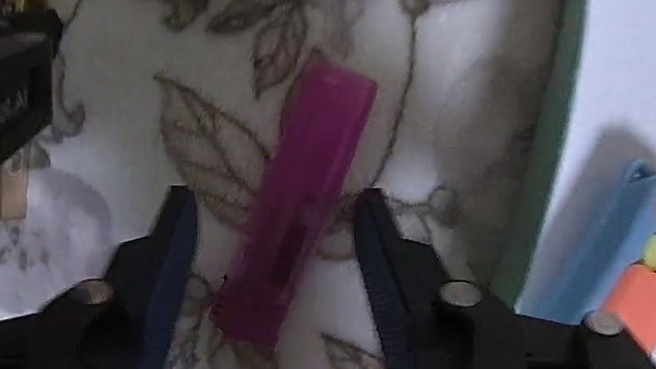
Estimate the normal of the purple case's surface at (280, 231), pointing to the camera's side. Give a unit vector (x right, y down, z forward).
(-0.01, 0.05, -1.00)
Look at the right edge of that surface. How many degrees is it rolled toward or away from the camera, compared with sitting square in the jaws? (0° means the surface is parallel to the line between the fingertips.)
toward by 7°
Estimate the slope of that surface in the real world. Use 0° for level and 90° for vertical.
2°
